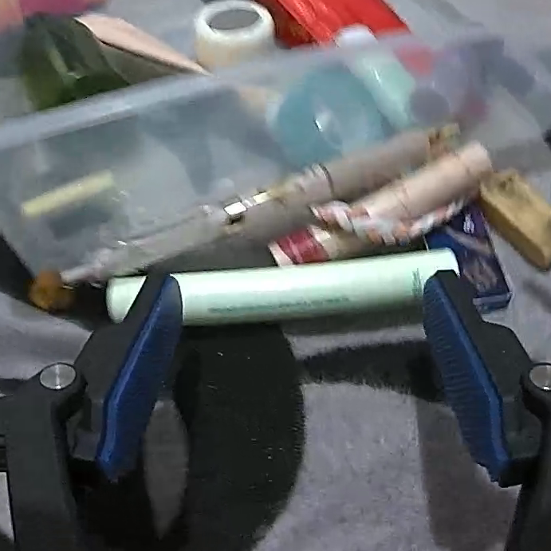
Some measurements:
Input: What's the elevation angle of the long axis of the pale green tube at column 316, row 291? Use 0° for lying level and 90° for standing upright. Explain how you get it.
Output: Ends: right column 458, row 269; left column 173, row 305
Axis, left to right (right, down, forward): (0.99, -0.11, -0.02)
Up: (0.02, -0.51, -0.86)
Result: 6°
